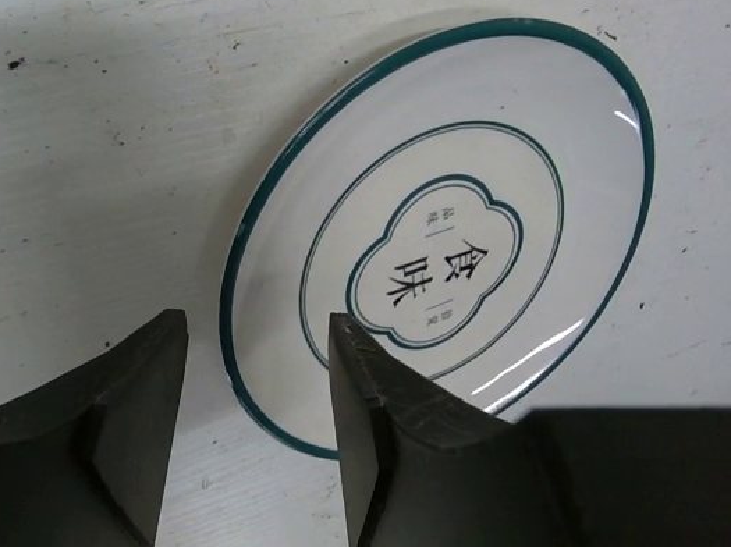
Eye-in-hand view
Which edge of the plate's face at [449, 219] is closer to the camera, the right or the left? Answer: The left edge.
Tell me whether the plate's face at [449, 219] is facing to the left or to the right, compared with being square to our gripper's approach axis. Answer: To the right.
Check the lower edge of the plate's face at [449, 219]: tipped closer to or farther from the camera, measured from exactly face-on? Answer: Farther from the camera.
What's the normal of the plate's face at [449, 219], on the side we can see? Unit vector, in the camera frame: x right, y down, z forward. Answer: x=0.46, y=0.50, z=-0.73
